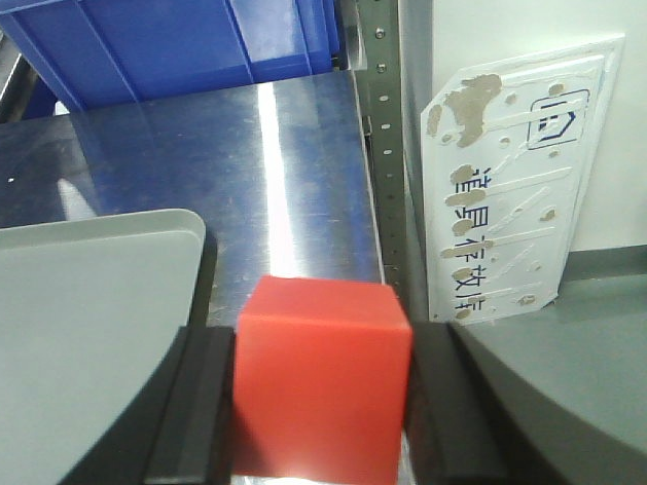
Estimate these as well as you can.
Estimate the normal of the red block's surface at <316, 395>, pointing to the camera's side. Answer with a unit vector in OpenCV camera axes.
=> [0.01, 0.19, -0.98]
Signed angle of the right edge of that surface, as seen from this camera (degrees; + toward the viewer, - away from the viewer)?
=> 0
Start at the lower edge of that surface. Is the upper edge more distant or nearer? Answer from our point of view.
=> nearer
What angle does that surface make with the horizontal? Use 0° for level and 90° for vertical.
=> 53°
